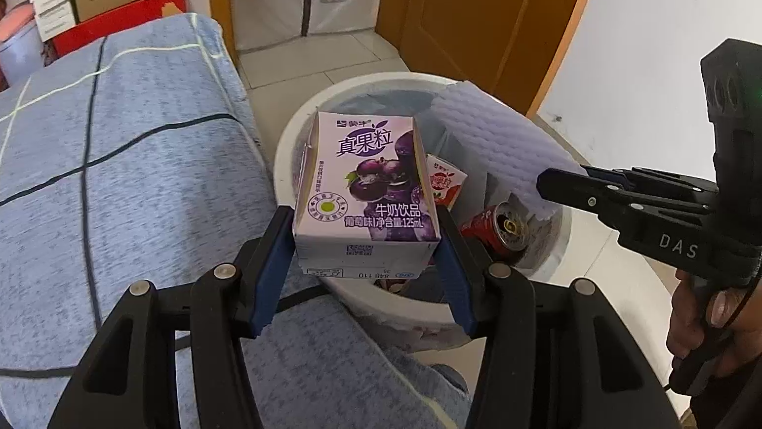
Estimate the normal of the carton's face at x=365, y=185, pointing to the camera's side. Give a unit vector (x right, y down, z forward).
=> x=0.14, y=-0.58, z=-0.81
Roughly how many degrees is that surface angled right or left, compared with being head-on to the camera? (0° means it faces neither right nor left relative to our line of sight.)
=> 7° right
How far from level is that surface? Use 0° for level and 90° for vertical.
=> 5°
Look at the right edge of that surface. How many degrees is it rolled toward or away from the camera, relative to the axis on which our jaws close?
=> 5° away from the camera
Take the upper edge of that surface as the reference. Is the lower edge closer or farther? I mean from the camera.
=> closer
